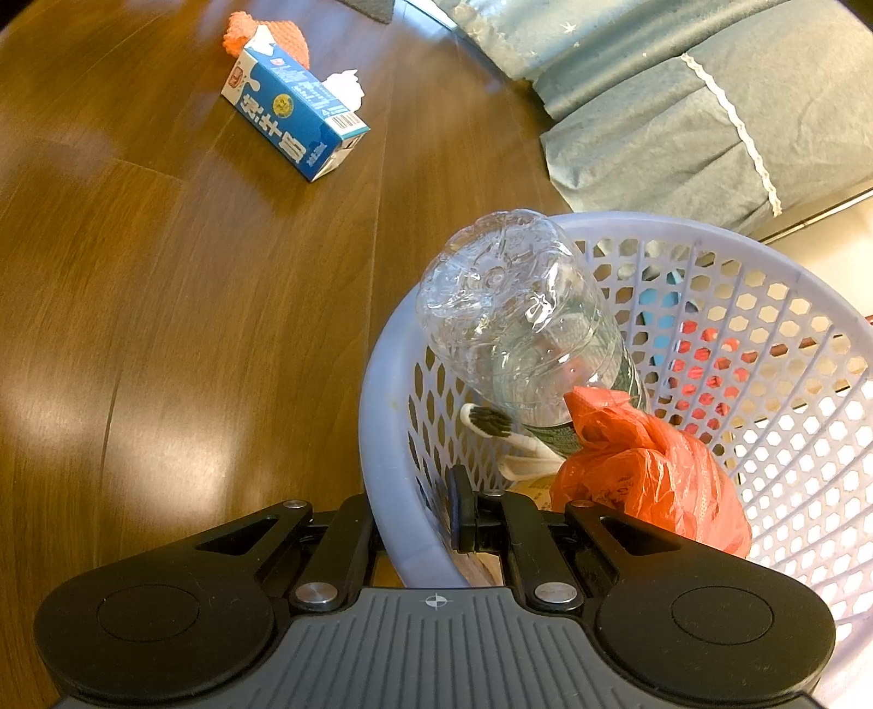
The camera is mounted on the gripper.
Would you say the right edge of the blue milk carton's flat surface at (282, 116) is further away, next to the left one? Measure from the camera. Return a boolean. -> False
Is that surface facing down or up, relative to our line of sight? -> Down
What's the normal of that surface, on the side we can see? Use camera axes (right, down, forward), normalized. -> x=-0.34, y=0.58, z=-0.74
